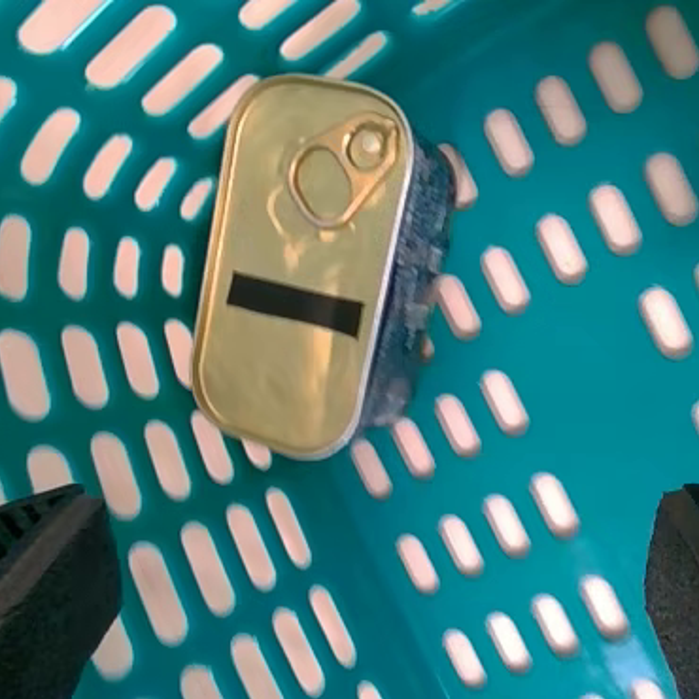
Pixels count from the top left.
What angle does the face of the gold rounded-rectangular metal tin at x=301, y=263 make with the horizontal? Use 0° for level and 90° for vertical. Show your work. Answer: Normal (right, down, forward): [-0.40, 0.03, -0.91]
Up: [-0.40, 0.02, -0.92]
Result: 0°
